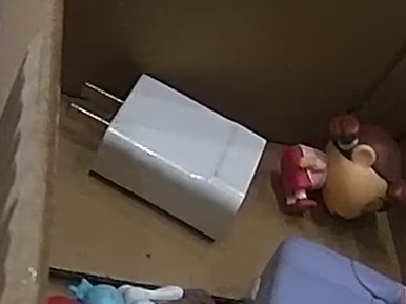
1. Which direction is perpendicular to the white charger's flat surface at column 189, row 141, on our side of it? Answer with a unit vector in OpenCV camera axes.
[0.32, -0.61, -0.72]
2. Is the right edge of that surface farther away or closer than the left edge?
farther away
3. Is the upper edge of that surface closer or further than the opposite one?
further
